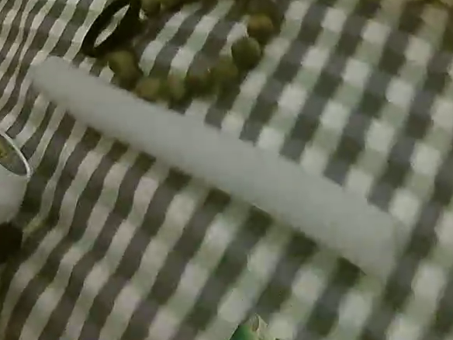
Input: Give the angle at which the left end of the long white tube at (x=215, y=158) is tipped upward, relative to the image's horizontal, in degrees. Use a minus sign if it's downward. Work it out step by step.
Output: Ends: left (x=29, y=71); right (x=399, y=253)
Result: 26
